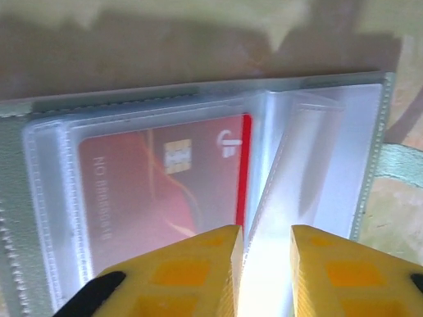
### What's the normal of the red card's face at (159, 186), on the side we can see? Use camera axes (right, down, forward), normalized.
x=0.44, y=0.41, z=-0.80

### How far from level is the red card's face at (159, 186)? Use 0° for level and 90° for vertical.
1 deg

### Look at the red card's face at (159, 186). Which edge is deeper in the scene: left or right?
Right

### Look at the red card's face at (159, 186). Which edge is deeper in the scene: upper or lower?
Lower

